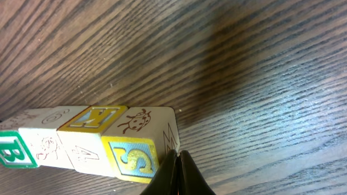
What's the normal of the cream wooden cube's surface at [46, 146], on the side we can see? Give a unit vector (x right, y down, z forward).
x=-0.31, y=0.34, z=-0.89
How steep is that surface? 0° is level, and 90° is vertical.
6°
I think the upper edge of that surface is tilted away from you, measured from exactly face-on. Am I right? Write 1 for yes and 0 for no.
0
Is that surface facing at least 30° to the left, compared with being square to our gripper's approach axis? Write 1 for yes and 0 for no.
0
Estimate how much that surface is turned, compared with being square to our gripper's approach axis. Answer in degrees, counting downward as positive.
-5
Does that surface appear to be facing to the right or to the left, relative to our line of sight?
to the left
